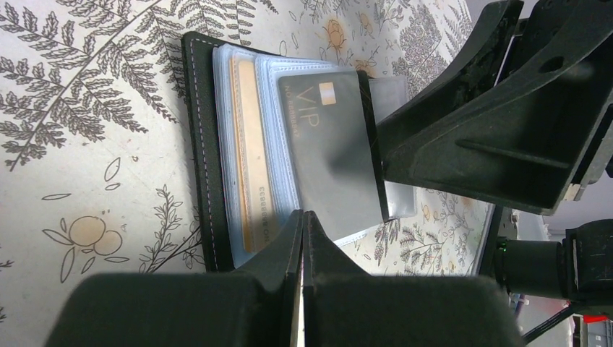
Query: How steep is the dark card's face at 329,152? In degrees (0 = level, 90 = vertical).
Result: 18 degrees
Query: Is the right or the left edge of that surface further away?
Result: right
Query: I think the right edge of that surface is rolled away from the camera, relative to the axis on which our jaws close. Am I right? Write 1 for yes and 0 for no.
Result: 1
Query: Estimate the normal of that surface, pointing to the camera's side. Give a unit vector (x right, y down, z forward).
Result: [0.47, 0.00, -0.88]
